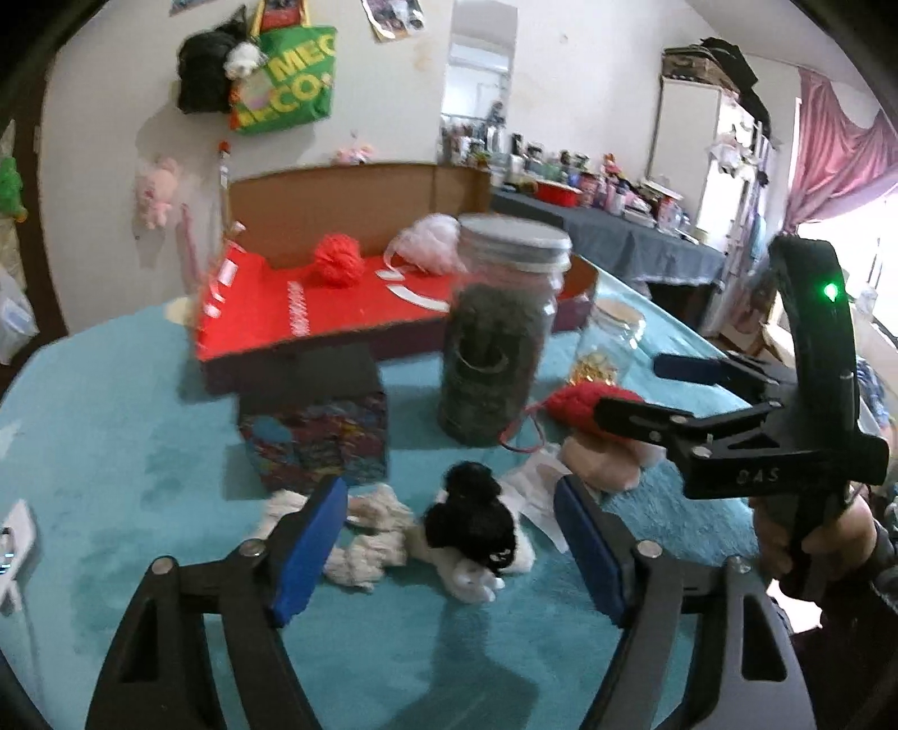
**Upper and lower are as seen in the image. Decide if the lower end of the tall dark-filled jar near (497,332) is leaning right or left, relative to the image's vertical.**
Left.

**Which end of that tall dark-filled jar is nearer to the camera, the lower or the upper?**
Upper.

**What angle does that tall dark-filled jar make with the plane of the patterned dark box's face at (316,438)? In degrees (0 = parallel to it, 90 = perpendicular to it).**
2 degrees.

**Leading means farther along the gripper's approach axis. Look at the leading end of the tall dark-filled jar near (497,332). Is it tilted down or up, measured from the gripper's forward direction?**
Down.

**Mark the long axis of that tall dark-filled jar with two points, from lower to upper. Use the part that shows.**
(470,446) and (521,218)

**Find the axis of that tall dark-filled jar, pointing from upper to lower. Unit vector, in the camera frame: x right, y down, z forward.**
(-0.12, 0.83, 0.55)

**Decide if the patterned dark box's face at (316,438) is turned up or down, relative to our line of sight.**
Down.

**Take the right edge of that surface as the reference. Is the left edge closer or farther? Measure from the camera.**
Closer.

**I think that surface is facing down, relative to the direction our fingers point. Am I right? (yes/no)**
Yes.

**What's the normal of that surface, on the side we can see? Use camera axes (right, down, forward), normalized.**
(0.36, 0.58, -0.73)

